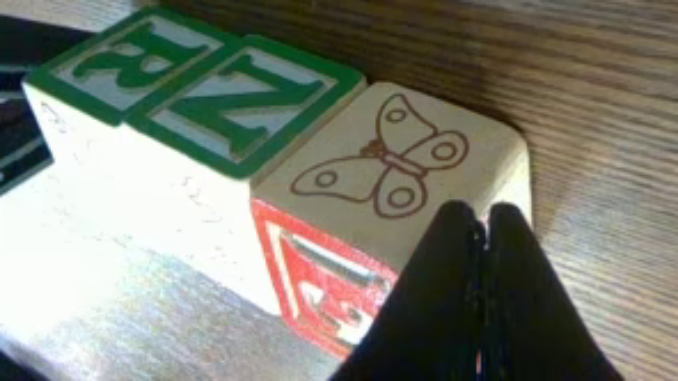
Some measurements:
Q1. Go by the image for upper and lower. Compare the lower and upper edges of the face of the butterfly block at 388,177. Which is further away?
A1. the upper edge

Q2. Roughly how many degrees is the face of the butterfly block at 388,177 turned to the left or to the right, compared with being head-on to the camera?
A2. 9° to the left

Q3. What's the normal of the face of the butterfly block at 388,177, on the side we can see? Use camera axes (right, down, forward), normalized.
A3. [-0.15, -0.69, -0.71]

